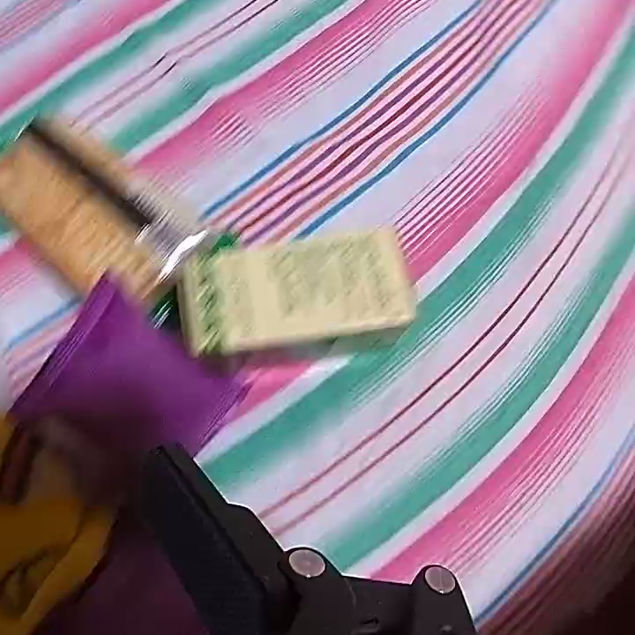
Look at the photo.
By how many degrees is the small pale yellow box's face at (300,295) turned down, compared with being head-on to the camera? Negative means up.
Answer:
-20
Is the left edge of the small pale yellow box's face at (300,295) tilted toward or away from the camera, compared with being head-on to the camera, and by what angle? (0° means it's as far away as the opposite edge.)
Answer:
Toward by 7 degrees
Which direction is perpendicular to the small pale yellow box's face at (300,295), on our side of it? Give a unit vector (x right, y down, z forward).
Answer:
x=0.15, y=-0.31, z=-0.94
